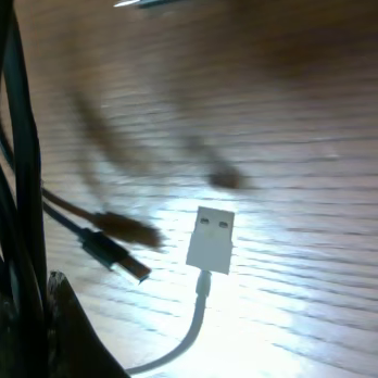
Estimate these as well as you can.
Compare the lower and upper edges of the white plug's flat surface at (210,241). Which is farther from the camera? Lower
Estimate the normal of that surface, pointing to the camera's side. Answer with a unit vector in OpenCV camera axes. (-0.17, 0.35, -0.92)
